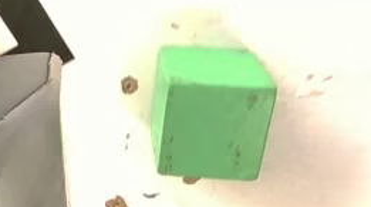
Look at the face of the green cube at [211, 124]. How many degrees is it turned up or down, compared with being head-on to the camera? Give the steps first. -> Normal (right, down, forward): x=0.14, y=0.40, z=-0.90
Result: down by 26°
